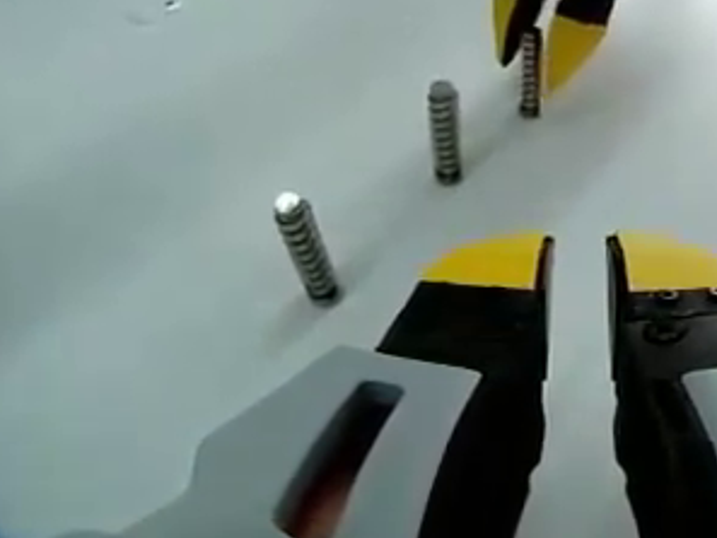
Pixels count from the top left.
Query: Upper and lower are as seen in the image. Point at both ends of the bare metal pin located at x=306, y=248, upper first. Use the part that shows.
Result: x=285, y=192 and x=330, y=302
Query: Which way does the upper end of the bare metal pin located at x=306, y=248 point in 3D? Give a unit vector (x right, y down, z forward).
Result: x=-0.19, y=-0.62, z=-0.76
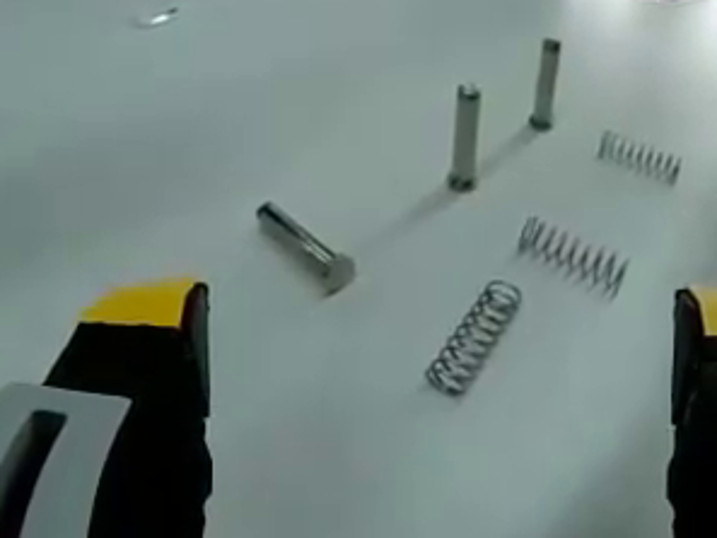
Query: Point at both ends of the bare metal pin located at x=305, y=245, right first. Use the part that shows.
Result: x=350, y=281 and x=260, y=207
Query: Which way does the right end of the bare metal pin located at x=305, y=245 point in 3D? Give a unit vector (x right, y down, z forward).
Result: x=0.67, y=0.50, z=-0.55
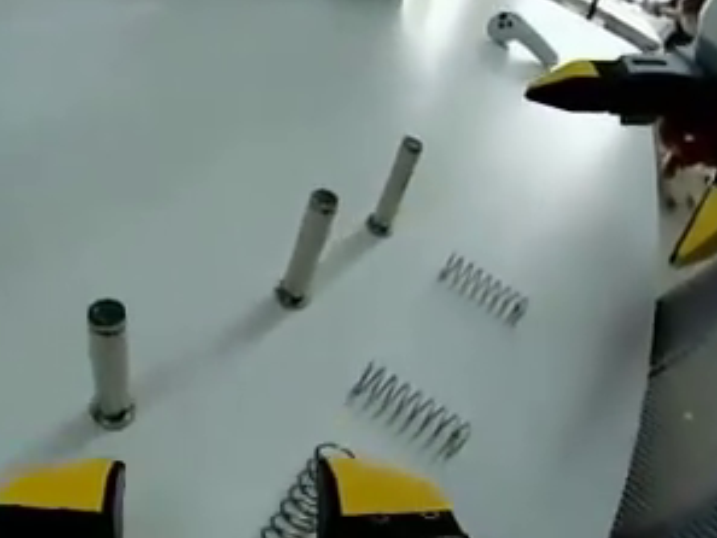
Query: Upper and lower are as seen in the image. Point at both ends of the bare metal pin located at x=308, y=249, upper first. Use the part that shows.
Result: x=327, y=190 and x=288, y=307
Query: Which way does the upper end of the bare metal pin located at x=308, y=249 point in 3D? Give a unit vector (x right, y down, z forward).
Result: x=0.31, y=-0.71, z=-0.63
